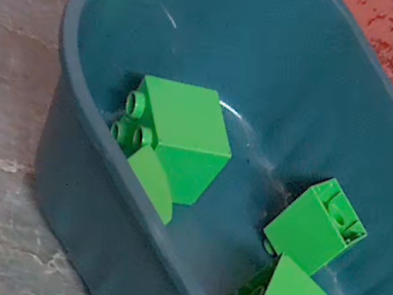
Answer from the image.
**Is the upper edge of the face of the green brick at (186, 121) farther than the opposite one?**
yes

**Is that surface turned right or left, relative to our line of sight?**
right

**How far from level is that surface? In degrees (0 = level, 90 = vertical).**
1 degree

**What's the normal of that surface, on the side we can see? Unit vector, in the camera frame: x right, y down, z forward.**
[0.53, -0.59, -0.61]

